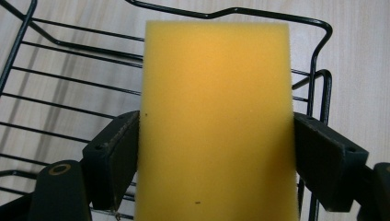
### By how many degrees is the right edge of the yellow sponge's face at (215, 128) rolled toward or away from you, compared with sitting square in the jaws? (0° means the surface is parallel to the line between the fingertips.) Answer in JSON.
{"direction": "away", "degrees": 1}

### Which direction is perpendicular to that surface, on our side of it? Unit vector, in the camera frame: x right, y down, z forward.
x=0.02, y=-0.09, z=-1.00

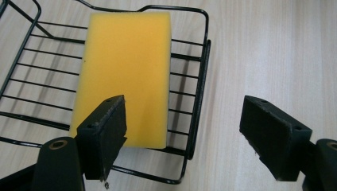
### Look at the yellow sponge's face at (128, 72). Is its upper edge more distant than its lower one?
yes

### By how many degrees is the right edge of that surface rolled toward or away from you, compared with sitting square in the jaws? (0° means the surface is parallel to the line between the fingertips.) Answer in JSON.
{"direction": "toward", "degrees": 3}

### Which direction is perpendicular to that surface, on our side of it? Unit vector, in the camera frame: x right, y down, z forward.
x=-0.05, y=-0.22, z=-0.97

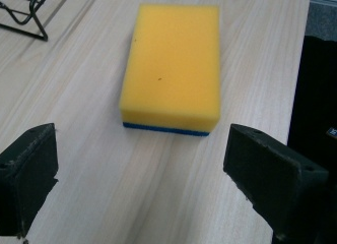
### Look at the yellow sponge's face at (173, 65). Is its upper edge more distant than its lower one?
yes

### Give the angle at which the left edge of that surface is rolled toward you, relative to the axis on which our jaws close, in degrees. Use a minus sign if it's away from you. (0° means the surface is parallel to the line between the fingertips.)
-5

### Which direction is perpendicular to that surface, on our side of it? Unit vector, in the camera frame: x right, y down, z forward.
x=0.10, y=-0.41, z=-0.91

